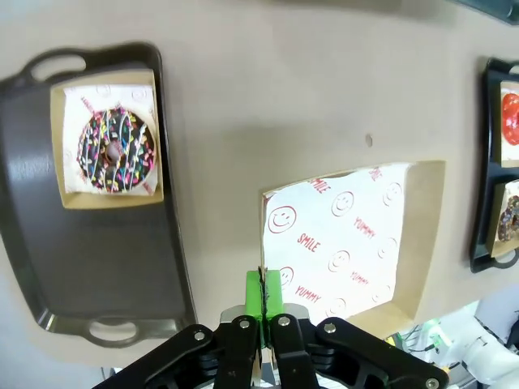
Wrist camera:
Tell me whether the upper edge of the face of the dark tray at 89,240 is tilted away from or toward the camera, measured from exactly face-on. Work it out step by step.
Normal (right, down, forward): (0.12, 0.26, -0.96)
Result: Toward
